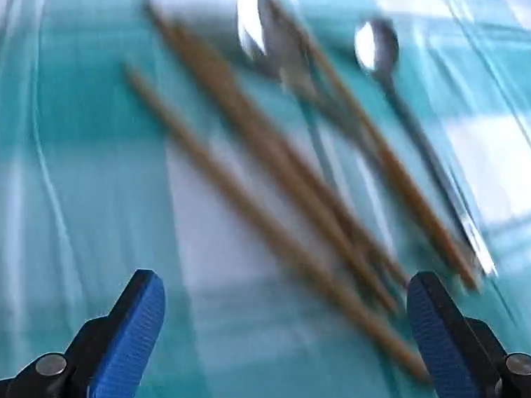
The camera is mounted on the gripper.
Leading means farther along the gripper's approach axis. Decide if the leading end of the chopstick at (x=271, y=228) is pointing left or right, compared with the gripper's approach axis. Left
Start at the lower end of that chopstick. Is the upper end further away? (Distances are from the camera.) Yes
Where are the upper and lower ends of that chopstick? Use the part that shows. (x=121, y=68) and (x=428, y=381)
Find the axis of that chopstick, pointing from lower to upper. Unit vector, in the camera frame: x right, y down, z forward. [-0.69, -0.70, 0.20]
